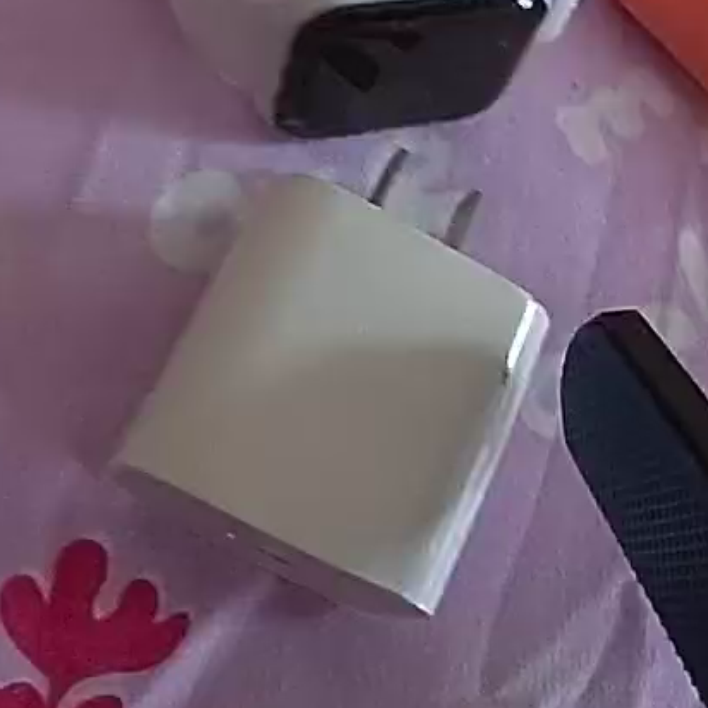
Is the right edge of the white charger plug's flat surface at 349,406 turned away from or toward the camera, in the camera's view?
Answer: Away.
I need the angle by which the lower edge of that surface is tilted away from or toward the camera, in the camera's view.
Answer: 8 degrees toward.
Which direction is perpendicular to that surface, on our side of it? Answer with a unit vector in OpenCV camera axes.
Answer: (0.34, -0.18, -0.92)
